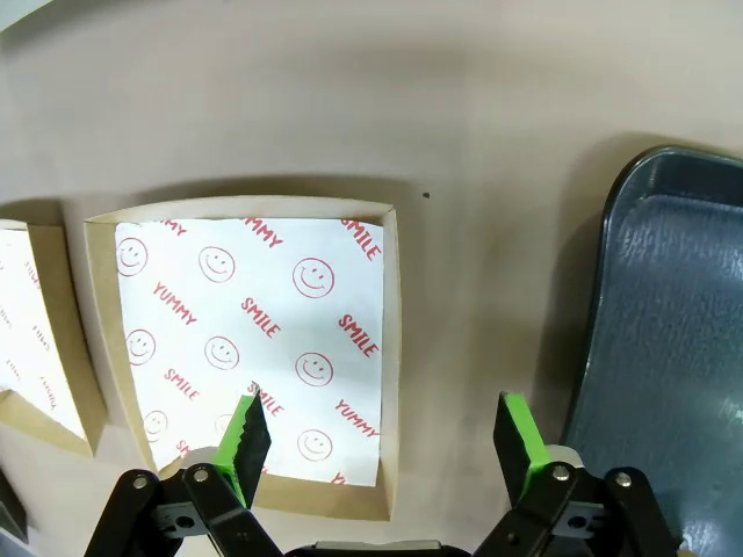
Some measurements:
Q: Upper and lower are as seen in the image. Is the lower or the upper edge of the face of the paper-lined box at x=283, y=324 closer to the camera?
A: The upper edge.
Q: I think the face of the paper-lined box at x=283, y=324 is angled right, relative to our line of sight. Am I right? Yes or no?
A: No.
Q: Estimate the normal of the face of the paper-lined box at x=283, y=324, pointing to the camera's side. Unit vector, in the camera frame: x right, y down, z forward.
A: [-0.12, 0.29, -0.95]
